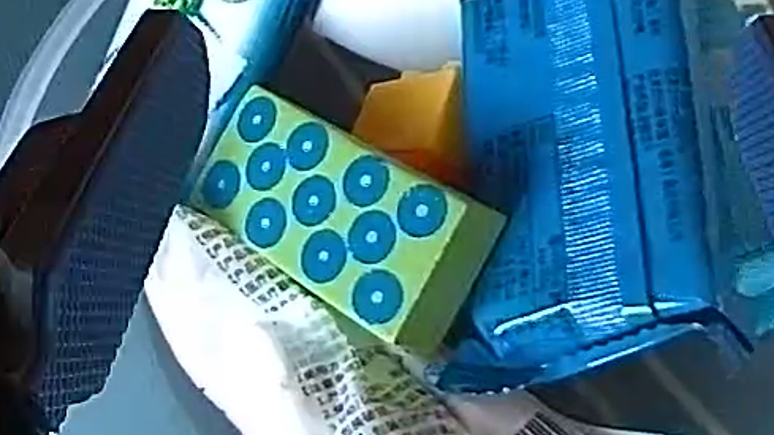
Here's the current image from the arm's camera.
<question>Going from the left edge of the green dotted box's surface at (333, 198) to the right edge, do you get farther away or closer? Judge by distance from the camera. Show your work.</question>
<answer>Normal (right, down, forward): (-0.50, -0.27, -0.82)
Result: Closer</answer>
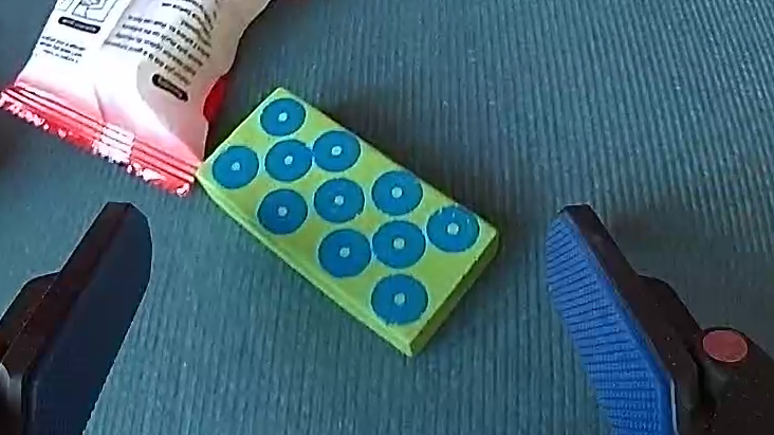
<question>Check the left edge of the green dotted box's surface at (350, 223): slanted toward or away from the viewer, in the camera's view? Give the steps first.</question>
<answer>Normal (right, down, forward): (-0.11, -0.37, -0.92)
Result: Away</answer>
